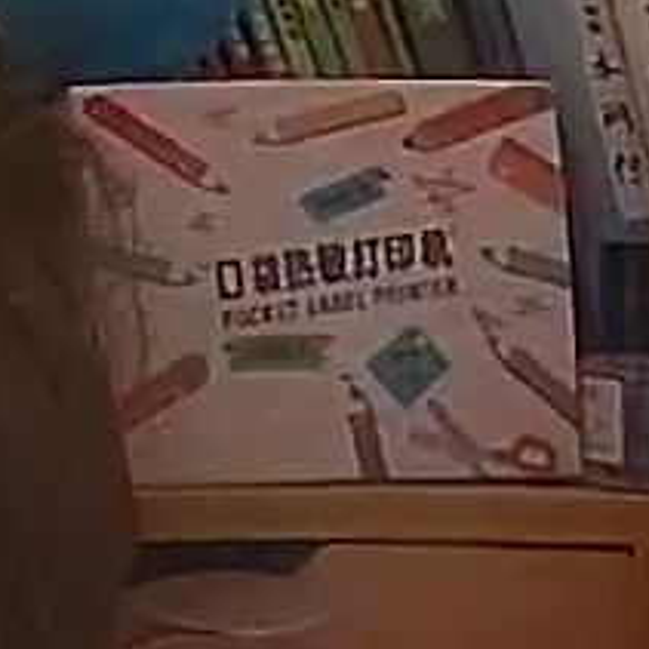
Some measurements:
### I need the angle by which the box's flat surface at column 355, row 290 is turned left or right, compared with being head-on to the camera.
12° right

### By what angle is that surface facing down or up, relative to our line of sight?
1° up

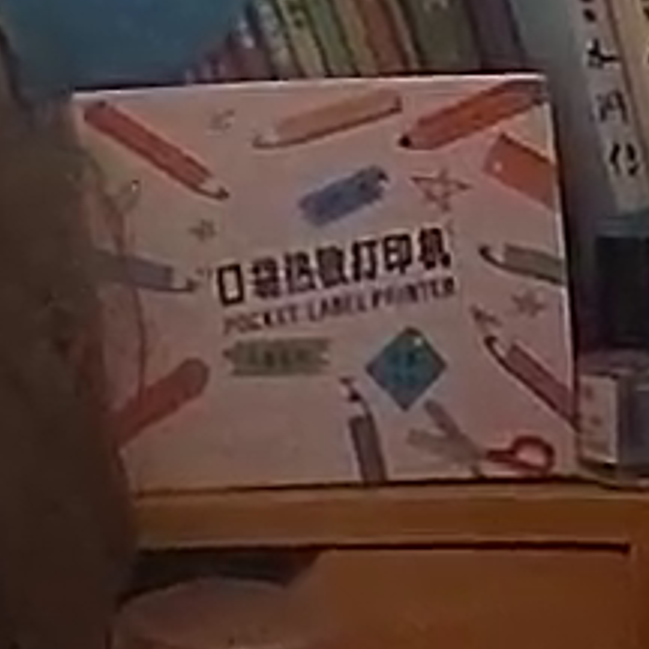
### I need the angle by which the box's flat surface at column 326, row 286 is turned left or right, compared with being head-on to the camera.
9° right

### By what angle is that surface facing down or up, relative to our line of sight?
1° down

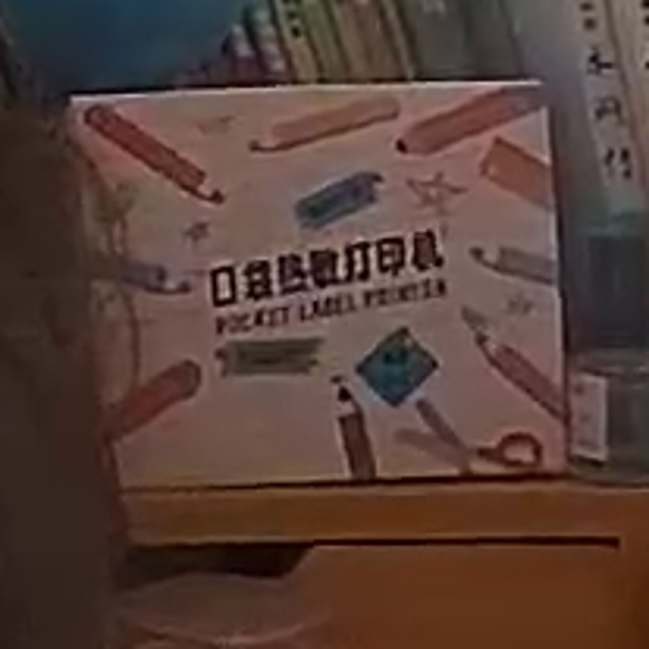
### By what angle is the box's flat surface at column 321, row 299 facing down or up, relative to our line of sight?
1° down

